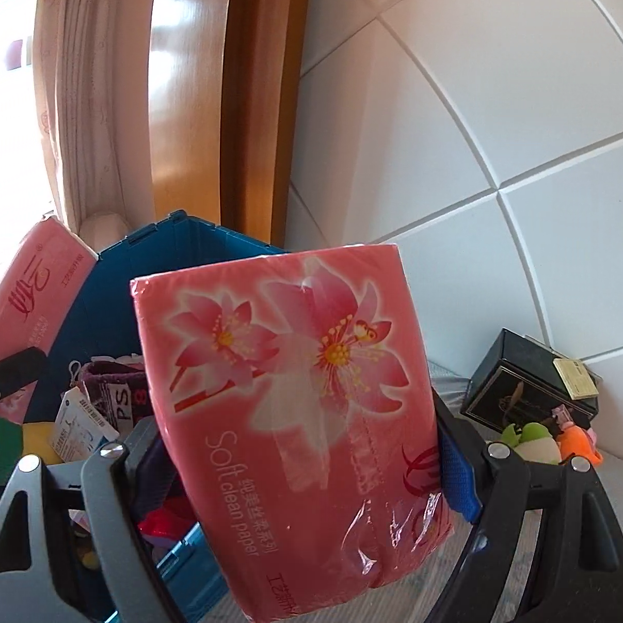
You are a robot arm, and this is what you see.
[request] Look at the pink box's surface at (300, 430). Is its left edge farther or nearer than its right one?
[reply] nearer
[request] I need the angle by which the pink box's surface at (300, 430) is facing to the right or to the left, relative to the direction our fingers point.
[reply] 15° right
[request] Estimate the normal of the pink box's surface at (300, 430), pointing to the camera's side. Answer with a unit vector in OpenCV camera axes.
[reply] (0.26, -0.18, -0.95)
